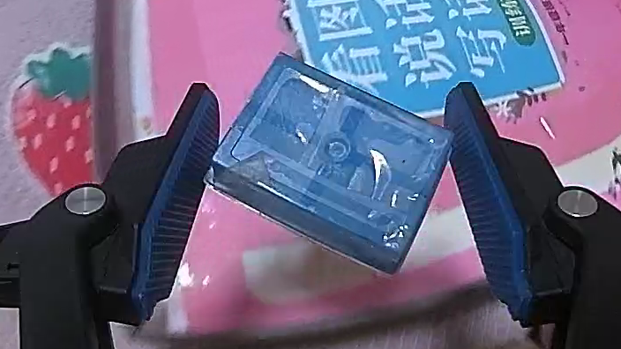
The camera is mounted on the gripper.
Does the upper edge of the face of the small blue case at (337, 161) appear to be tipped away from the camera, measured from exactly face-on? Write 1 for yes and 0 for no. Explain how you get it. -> Normal (right, down, forward): (0.06, -0.25, -0.97)
Result: 1
